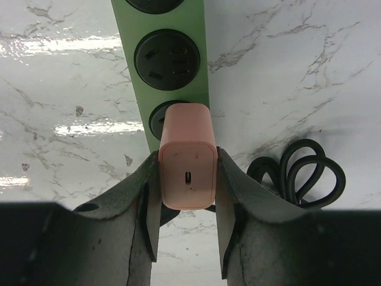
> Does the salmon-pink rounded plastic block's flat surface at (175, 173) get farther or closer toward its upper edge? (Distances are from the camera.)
Closer.
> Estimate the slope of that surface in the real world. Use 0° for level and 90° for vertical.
14°.
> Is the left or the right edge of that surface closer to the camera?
Right.
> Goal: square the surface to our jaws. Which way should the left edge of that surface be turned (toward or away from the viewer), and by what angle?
Turn it 4° toward the viewer.
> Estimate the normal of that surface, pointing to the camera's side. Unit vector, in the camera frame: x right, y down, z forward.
(-0.07, 0.50, -0.86)
